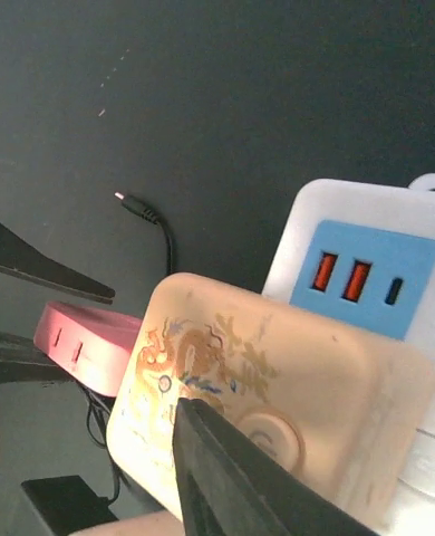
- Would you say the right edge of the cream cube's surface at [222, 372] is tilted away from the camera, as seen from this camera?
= no
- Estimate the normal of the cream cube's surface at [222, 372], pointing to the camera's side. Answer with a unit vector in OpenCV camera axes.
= [-0.50, -0.17, -0.85]
